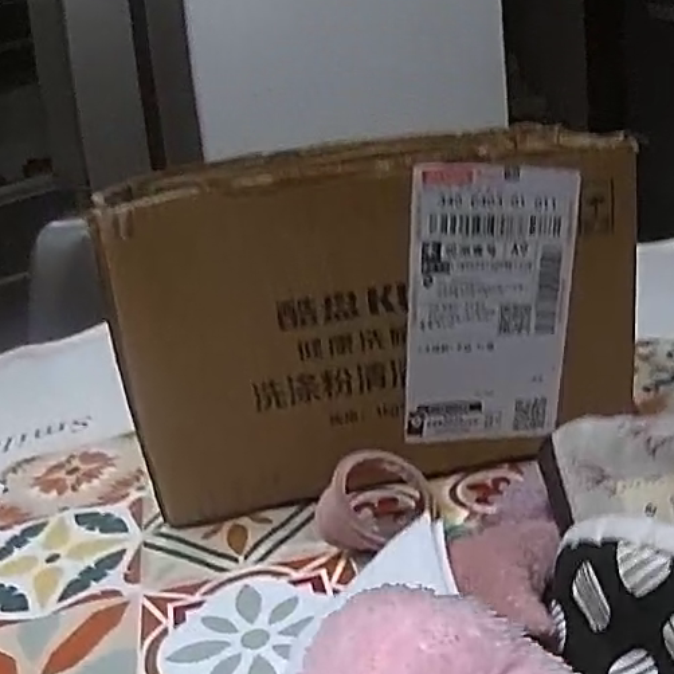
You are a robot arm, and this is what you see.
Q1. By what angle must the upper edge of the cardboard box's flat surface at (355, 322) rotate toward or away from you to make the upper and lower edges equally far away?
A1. turn it away from me by 17 degrees

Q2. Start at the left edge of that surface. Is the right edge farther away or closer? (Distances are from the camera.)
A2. farther away

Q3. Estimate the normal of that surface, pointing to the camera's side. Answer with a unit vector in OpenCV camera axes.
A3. (0.16, 0.30, -0.94)

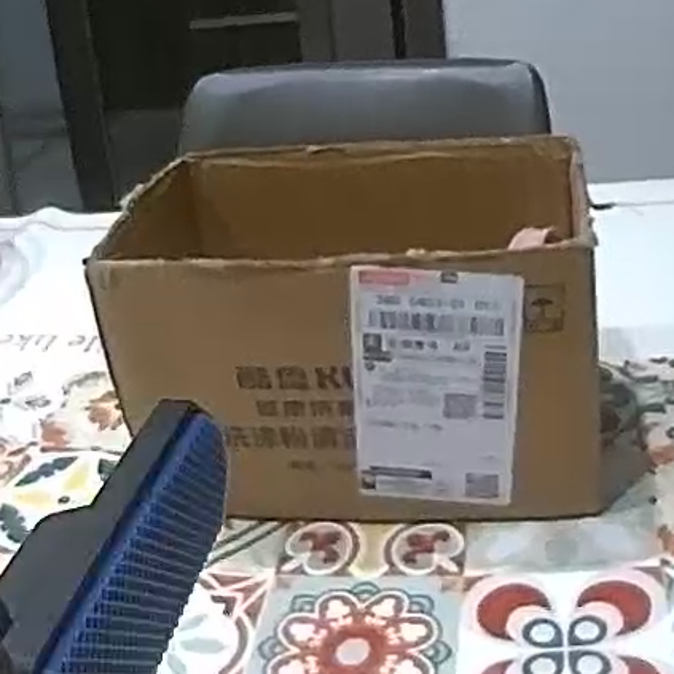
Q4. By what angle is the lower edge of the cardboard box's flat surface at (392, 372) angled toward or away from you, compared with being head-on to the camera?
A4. away from me by 34 degrees

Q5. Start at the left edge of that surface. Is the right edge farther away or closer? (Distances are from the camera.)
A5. closer

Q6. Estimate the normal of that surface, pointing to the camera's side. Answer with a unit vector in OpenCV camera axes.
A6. (-0.18, 0.52, -0.84)

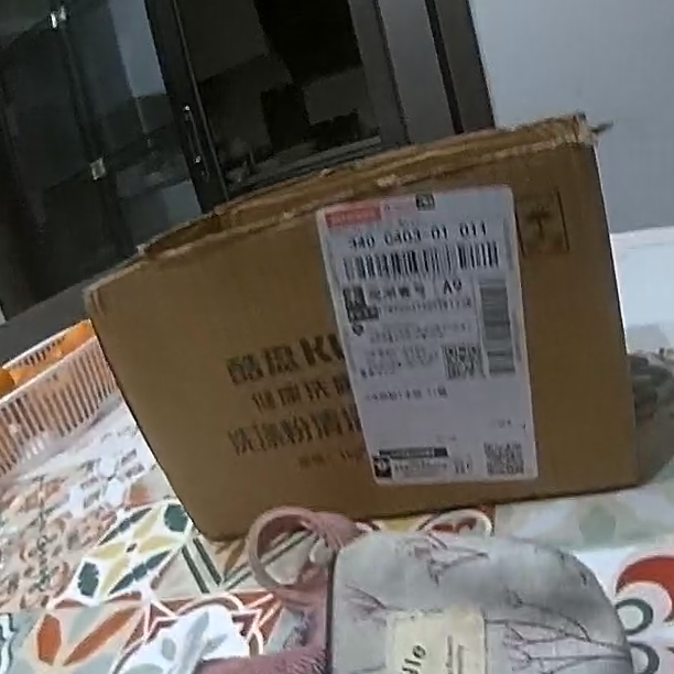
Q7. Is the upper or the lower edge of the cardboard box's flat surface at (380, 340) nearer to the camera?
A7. the upper edge

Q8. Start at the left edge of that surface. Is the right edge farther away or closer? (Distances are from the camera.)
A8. closer

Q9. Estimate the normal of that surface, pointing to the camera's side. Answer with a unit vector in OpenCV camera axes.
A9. (-0.29, 0.41, -0.87)

